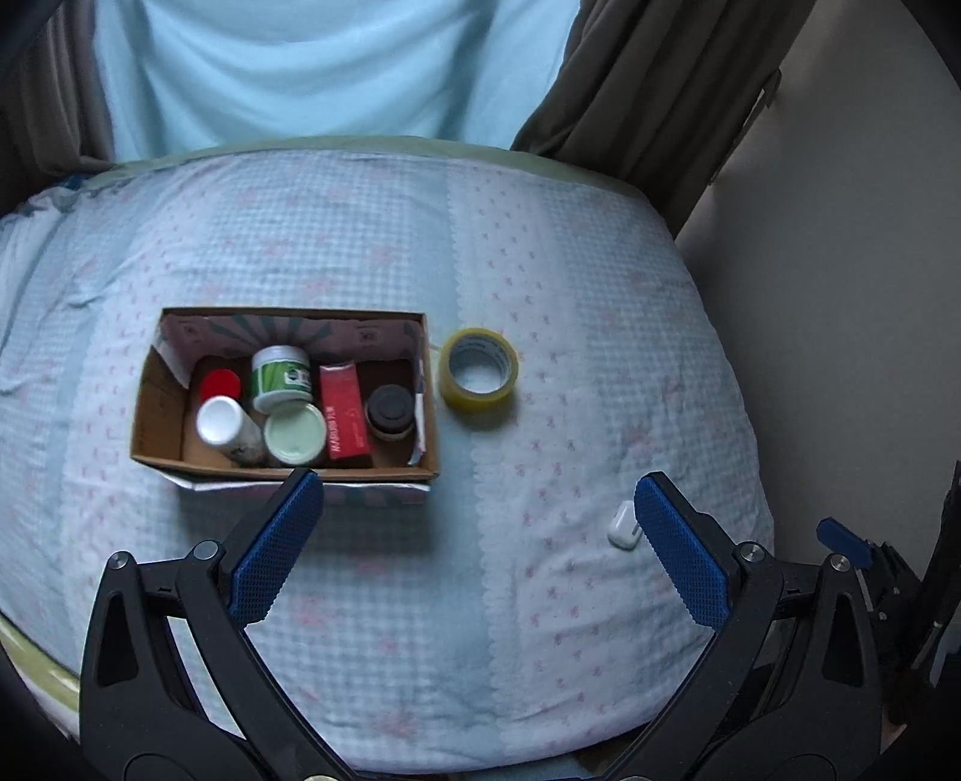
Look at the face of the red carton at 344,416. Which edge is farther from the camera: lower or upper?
The upper edge.
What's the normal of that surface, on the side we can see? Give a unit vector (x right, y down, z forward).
x=0.20, y=-0.37, z=-0.91
